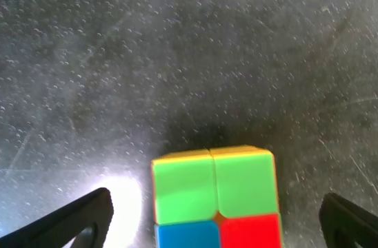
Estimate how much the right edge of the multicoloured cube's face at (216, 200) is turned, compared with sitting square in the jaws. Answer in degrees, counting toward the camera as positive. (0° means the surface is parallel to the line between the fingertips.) -4
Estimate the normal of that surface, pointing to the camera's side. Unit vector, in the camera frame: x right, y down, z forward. (-0.05, -0.06, -1.00)
